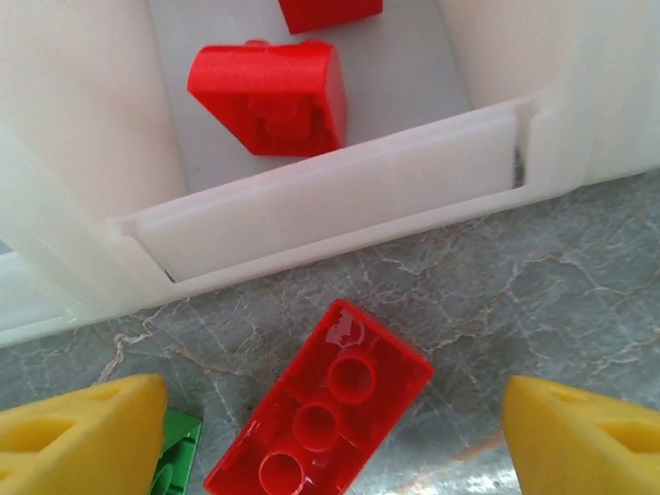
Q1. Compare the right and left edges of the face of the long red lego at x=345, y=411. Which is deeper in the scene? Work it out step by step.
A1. Normal (right, down, forward): x=-0.21, y=-0.10, z=-0.97
Result: left

